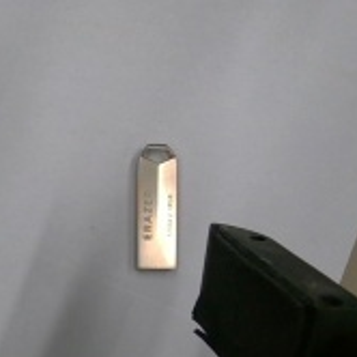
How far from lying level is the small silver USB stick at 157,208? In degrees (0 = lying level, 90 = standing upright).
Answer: 1°.
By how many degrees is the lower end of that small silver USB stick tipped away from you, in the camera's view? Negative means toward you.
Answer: -7
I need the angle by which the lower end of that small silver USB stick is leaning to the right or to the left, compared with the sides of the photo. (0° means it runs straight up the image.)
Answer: 3° to the left.
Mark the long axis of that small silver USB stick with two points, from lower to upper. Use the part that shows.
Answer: 153,270 and 161,144
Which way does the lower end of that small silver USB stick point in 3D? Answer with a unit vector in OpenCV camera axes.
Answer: x=-0.04, y=0.98, z=-0.19
